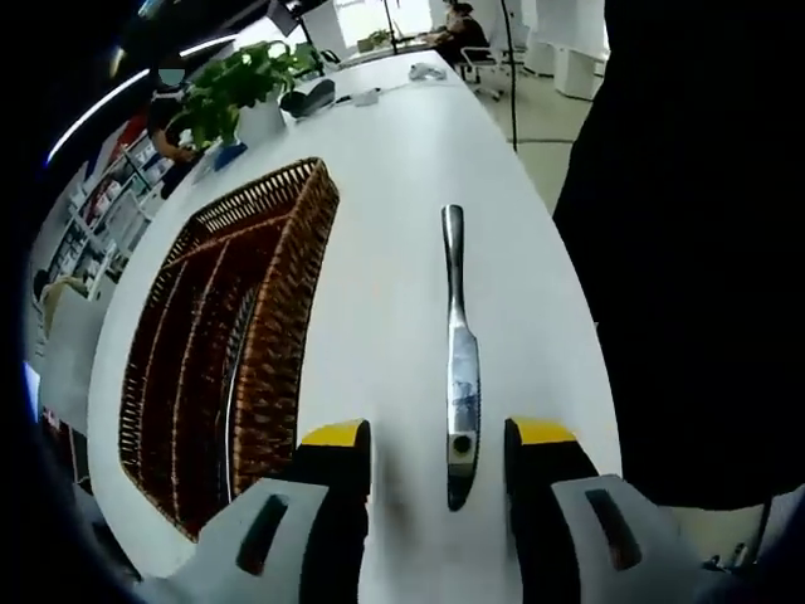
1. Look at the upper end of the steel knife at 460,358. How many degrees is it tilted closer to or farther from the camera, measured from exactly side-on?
27° farther from the camera
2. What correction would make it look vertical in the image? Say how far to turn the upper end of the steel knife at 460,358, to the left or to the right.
turn it 3° to the right
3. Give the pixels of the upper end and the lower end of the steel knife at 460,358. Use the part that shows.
450,204 and 463,510
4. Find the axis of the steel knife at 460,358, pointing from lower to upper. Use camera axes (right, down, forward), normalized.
x=0.05, y=-0.86, z=0.51
